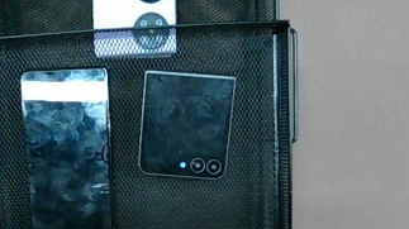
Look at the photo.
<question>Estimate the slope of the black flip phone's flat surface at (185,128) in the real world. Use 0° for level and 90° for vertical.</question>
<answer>2 degrees.</answer>
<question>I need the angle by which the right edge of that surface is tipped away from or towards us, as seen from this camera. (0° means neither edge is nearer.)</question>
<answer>4 degrees away.</answer>
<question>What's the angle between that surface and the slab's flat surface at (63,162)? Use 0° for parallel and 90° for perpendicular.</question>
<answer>0 degrees.</answer>
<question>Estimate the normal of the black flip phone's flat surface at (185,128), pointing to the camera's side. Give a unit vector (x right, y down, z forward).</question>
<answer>(0.10, -0.01, -0.99)</answer>
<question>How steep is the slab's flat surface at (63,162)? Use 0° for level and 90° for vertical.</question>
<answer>3 degrees.</answer>
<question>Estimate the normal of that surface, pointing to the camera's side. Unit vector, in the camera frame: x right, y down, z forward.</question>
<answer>(0.10, 0.00, -0.99)</answer>
